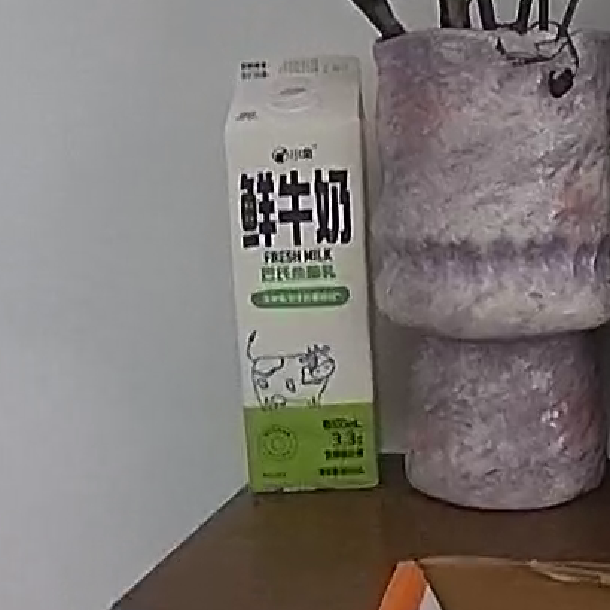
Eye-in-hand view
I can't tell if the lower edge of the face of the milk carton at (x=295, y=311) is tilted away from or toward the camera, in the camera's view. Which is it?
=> Away from the camera
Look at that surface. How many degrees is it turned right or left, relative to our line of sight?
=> Left by 7 degrees
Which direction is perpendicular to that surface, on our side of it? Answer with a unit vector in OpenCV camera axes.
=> (-0.12, 0.16, -0.98)
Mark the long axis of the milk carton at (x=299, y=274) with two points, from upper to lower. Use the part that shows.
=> (x=294, y=57) and (x=310, y=490)
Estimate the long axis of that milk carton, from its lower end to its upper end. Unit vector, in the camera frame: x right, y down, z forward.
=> (-0.04, -0.99, -0.15)
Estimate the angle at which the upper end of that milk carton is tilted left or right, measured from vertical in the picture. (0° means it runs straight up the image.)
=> Left by 2 degrees
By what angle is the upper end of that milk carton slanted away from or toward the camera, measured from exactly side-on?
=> Toward the camera by 7 degrees
